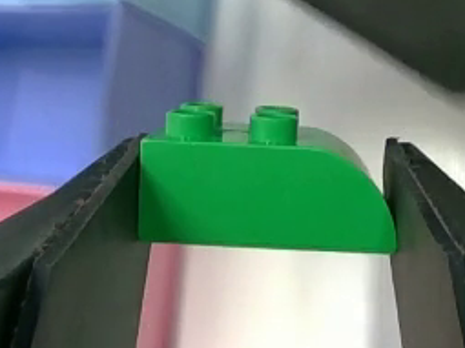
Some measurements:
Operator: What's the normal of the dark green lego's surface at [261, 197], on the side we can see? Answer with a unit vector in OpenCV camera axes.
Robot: [-0.10, 0.23, -0.97]
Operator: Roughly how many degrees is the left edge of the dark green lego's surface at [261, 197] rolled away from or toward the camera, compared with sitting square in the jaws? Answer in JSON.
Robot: {"direction": "none", "degrees": 0}
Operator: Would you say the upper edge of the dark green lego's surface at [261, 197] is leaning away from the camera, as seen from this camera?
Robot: no
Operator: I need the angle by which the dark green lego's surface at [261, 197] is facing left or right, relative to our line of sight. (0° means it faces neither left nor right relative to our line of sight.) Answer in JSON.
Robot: {"direction": "left", "degrees": 4}
